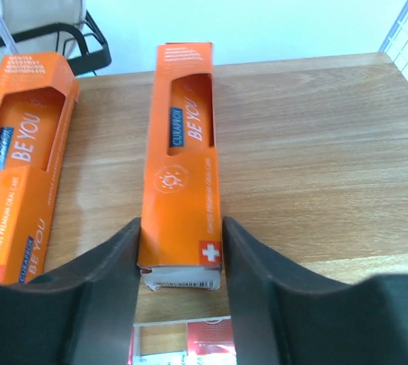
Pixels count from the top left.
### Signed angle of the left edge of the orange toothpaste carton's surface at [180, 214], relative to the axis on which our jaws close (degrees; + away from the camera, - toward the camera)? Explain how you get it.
Normal (right, down, forward): x=0.04, y=-0.52, z=-0.85
Line between the fingertips: x=1.00, y=0.00, z=0.06
Result: 1

